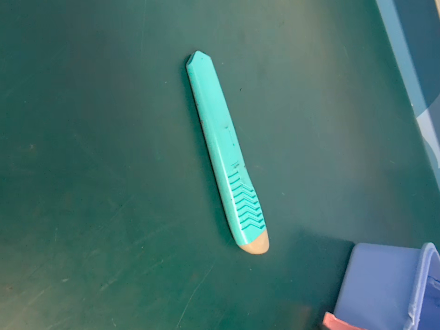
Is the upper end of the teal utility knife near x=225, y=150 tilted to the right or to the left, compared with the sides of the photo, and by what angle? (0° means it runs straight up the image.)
16 degrees left
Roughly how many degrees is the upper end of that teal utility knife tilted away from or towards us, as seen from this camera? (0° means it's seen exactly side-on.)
10 degrees towards
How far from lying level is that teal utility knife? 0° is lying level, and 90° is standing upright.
4 degrees
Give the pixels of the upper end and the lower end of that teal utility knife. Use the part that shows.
x=196, y=51 and x=255, y=255
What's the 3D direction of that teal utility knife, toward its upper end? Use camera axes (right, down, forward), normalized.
x=-0.28, y=-0.94, z=-0.20
